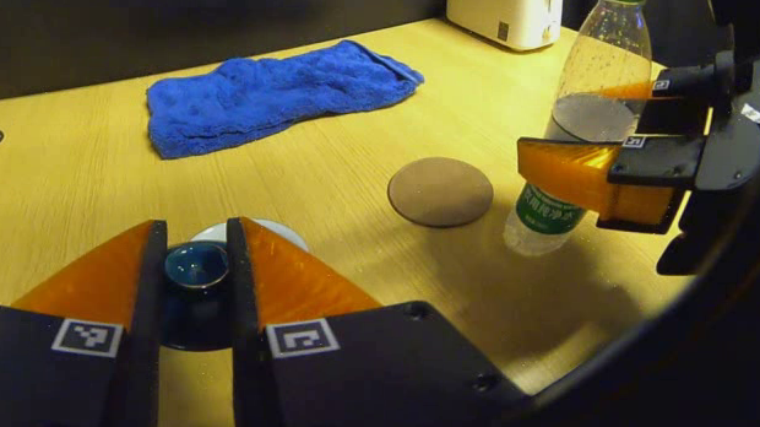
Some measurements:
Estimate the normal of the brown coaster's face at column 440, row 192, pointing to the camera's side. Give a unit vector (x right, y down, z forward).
[0.10, -0.67, -0.74]

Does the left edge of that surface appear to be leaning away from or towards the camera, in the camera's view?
towards

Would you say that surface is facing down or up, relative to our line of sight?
up

